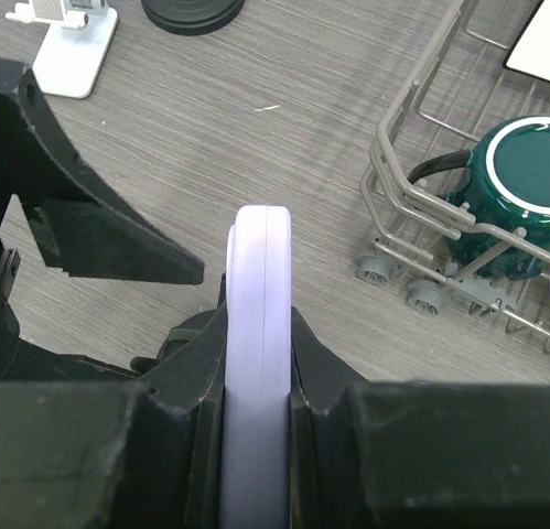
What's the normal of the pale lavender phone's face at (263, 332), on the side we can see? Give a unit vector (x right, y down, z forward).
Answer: [0.10, -0.42, -0.90]
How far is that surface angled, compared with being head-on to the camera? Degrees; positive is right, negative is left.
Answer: 5
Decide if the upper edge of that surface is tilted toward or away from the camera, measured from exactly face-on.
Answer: away
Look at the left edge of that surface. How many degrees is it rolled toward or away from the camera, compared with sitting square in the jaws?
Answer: 5 degrees toward
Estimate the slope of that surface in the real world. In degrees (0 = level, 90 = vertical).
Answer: 11 degrees
